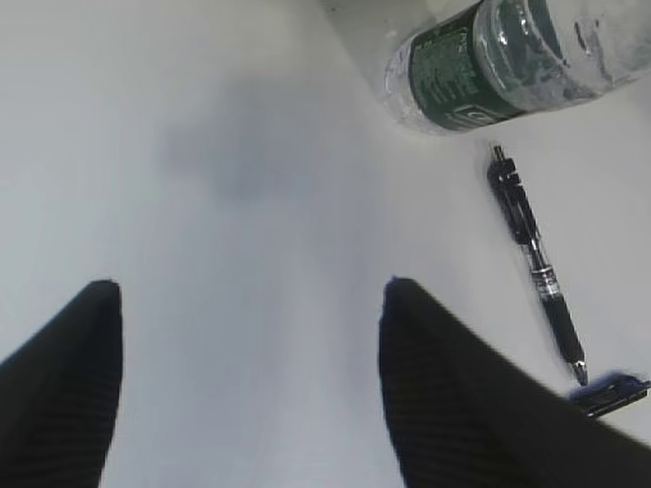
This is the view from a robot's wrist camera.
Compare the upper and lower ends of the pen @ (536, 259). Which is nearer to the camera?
upper
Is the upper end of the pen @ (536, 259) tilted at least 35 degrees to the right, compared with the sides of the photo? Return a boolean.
false
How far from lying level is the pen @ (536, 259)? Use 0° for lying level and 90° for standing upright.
1 degree
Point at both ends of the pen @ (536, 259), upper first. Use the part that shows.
(492, 146) and (585, 384)
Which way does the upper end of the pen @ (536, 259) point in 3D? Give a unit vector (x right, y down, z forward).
(-0.35, -0.92, -0.18)
